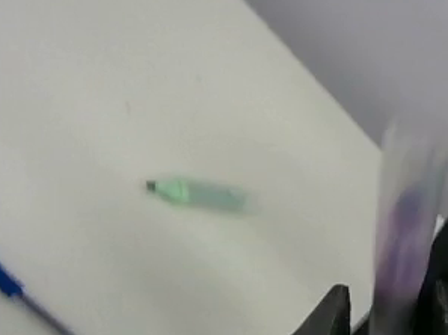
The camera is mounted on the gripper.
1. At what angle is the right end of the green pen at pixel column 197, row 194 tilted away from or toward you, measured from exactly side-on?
Away by 30°
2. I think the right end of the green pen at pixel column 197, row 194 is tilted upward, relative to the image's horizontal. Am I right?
Nope
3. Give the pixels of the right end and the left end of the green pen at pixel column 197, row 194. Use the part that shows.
column 246, row 202 and column 146, row 185
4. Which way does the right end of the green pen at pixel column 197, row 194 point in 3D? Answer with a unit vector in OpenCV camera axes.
(0.83, 0.18, 0.52)
